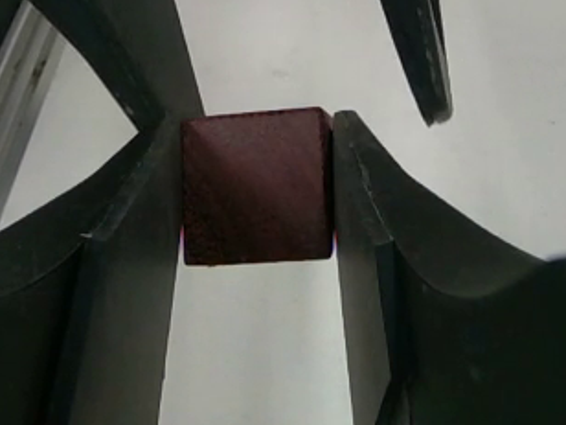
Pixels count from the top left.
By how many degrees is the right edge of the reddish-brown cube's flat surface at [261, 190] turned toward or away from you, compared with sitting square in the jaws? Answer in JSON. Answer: {"direction": "toward", "degrees": 7}
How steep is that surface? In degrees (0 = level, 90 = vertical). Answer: 34 degrees
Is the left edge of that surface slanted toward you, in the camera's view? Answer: no
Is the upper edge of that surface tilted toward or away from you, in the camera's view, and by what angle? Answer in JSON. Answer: {"direction": "away", "degrees": 2}
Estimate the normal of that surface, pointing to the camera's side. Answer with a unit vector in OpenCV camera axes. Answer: (-0.14, -0.01, -0.99)
